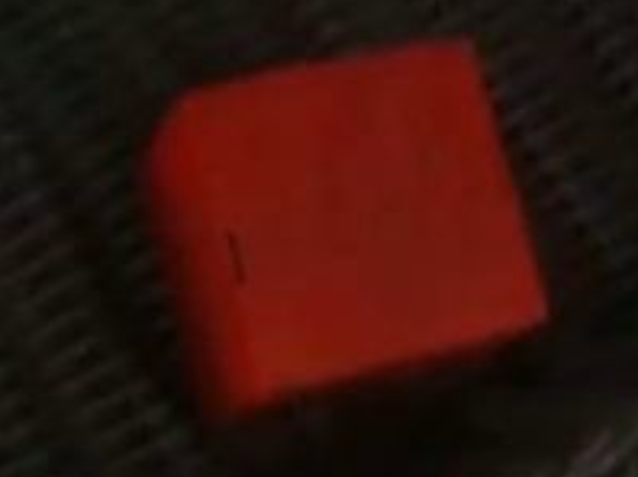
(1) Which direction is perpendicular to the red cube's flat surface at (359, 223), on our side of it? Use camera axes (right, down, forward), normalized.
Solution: x=0.20, y=-0.21, z=-0.96
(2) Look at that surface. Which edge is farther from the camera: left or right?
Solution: right
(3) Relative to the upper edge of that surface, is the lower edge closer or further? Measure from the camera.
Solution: closer
